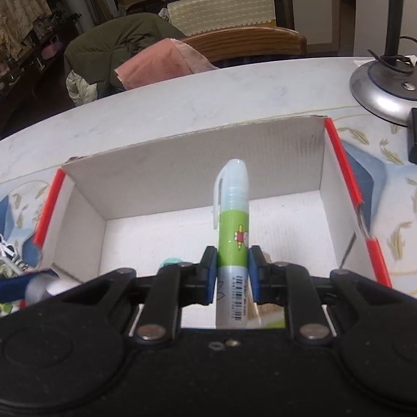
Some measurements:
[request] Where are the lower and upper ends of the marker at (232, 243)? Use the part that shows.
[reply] (233, 328) and (232, 158)
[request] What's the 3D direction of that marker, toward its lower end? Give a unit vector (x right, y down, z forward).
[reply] (-0.04, 0.87, -0.48)
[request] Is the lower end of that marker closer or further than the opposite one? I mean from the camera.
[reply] Closer
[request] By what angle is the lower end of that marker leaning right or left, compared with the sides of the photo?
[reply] 0°
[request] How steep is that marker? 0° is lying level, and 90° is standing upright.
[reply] 3°
